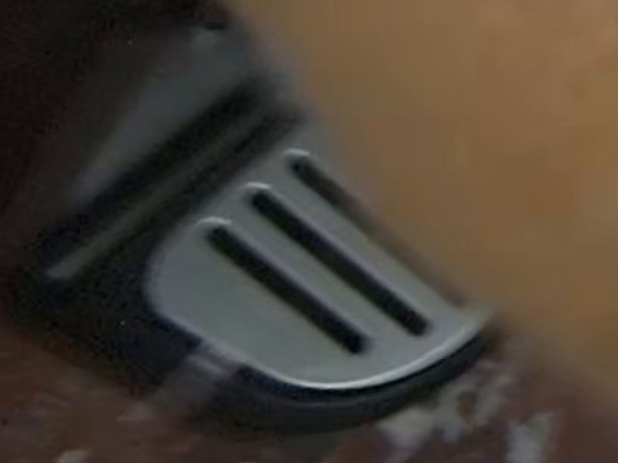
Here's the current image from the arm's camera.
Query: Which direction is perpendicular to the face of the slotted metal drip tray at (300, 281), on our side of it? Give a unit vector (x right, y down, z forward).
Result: x=0.20, y=-0.17, z=-0.97
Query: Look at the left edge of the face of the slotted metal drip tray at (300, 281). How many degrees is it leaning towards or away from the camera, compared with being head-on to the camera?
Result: 11 deg towards
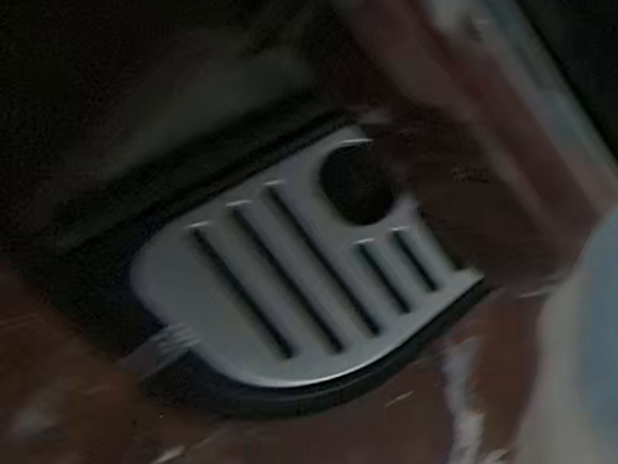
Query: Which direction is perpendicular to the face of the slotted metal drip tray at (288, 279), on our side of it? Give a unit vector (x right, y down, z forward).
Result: x=0.23, y=-0.11, z=-0.97
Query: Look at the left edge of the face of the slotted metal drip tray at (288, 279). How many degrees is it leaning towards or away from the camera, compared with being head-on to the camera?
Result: 13 deg towards
